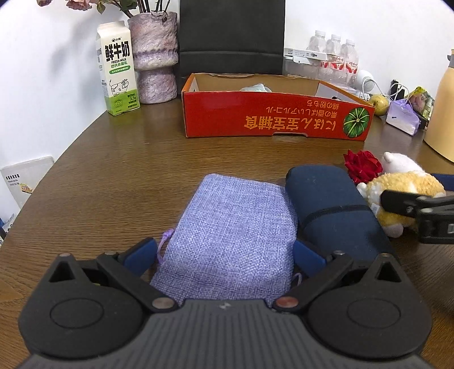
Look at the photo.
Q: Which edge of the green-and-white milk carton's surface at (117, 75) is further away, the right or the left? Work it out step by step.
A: Normal (right, down, forward): x=0.67, y=0.44, z=-0.59
Result: the right edge
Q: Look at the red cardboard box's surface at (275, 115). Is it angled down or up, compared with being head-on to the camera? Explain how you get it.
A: Normal (right, down, forward): x=0.09, y=0.64, z=-0.76
Result: down
